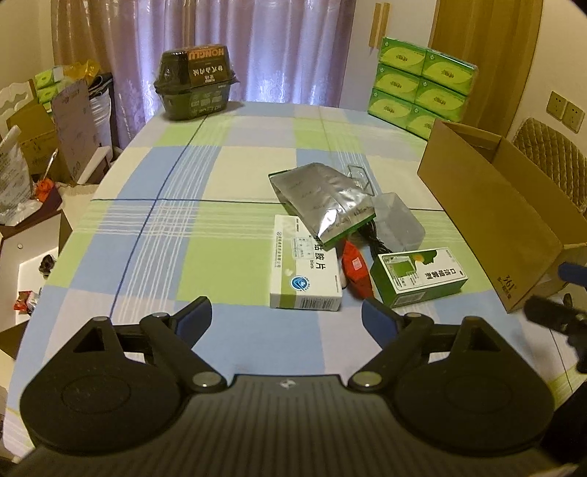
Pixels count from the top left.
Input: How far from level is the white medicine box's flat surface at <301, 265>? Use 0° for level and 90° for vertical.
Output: 1 degree
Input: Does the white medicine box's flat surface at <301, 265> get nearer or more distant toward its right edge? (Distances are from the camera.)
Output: more distant
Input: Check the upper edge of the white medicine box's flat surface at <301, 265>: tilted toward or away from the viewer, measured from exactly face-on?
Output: away
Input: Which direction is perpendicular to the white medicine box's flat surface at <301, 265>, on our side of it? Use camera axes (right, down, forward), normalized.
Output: [0.11, -0.71, -0.69]
